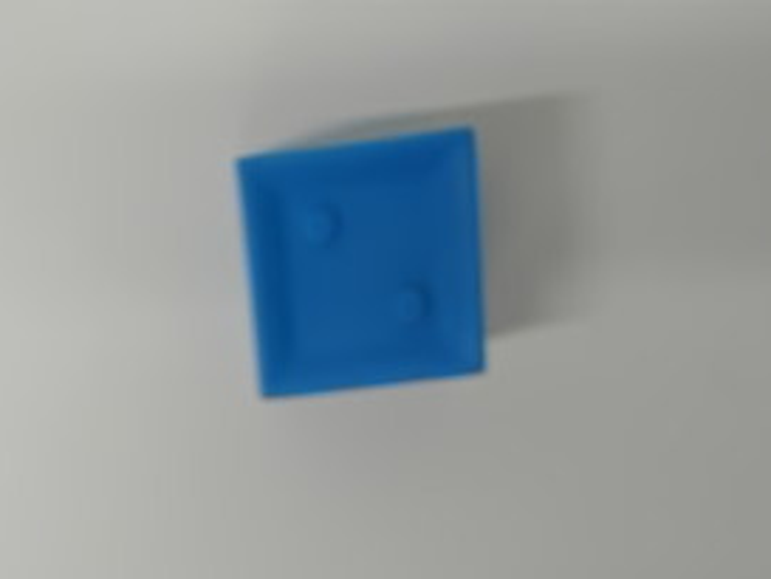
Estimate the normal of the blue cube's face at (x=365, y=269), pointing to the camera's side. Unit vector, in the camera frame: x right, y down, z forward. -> (0.09, -0.01, -1.00)
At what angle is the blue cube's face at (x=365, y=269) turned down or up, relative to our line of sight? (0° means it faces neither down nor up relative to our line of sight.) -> Up by 1°.
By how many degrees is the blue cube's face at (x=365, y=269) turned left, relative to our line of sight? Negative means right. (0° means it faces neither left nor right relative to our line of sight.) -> -4
